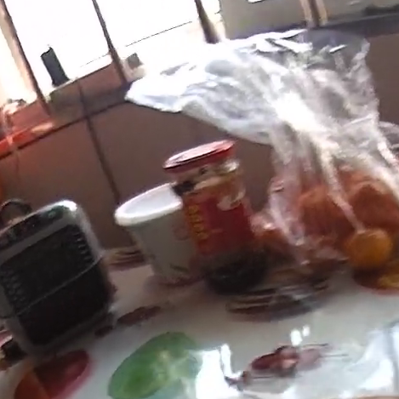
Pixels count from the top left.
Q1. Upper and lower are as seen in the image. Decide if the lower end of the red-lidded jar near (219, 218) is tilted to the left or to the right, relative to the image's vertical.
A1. Right.

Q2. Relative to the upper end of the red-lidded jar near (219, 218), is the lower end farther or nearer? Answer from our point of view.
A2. Farther.

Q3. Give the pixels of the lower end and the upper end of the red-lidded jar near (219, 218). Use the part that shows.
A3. (240, 291) and (198, 146)

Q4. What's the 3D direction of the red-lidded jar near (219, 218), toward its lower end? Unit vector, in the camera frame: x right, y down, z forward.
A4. x=0.28, y=0.93, z=0.25

